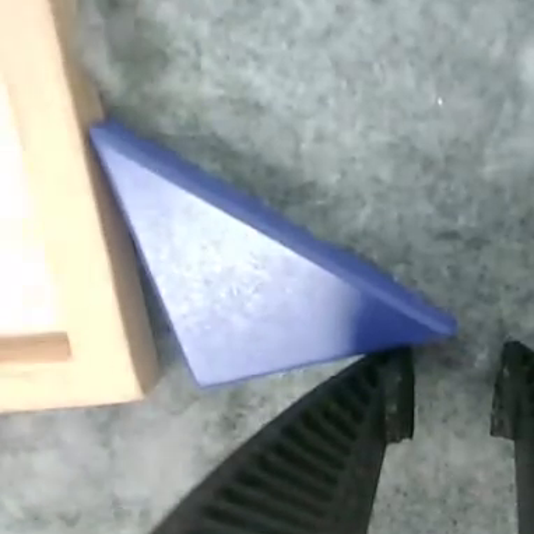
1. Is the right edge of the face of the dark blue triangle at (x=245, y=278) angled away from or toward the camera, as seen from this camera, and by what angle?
17° toward the camera.
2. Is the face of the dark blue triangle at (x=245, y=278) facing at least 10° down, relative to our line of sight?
Yes.
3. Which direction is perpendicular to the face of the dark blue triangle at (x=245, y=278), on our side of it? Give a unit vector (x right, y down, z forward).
x=-0.24, y=0.28, z=-0.93
